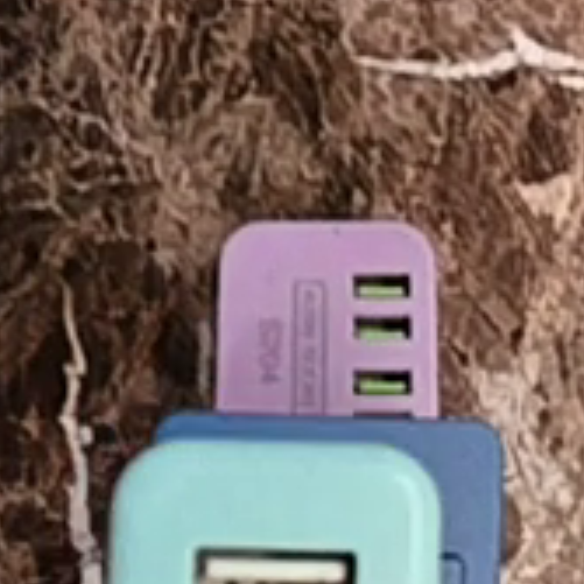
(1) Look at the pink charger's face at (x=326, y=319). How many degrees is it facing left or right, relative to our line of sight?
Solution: right by 2°
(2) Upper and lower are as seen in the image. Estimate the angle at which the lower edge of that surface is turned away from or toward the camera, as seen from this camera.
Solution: toward the camera by 12°
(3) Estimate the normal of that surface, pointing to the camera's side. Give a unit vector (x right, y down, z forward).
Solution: (0.01, -0.23, -0.97)
